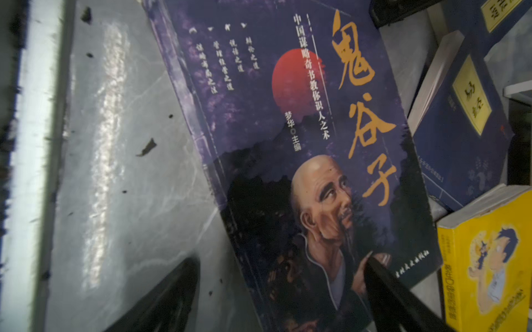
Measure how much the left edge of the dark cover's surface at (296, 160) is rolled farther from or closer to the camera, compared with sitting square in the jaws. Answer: 22° closer to the camera
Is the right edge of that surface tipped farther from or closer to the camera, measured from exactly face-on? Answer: Farther from the camera
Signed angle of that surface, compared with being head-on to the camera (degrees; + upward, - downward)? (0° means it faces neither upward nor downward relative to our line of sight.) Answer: -2
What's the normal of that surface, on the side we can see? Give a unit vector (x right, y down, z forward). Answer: x=0.33, y=0.05, z=-0.94
